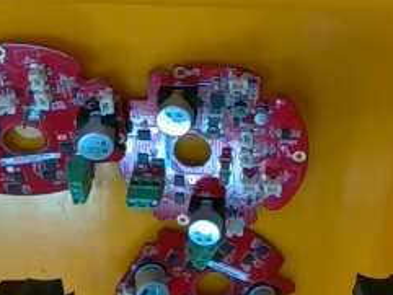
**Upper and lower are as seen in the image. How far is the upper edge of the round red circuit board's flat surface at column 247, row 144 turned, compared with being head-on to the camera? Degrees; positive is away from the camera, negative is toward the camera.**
-36

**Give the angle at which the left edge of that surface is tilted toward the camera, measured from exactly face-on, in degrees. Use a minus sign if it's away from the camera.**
-4

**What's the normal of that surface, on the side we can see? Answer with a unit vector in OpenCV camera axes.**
(-0.12, 0.59, -0.80)

